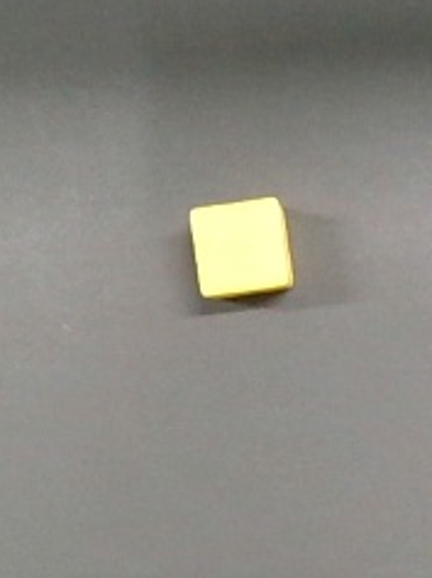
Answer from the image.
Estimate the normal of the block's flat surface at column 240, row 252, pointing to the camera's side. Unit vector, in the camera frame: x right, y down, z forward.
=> x=-0.09, y=-0.09, z=-0.99
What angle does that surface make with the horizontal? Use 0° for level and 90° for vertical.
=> 4°
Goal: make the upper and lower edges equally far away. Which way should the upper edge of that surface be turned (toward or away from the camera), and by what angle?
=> turn it 7° toward the camera
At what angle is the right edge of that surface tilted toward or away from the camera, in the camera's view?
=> 4° toward
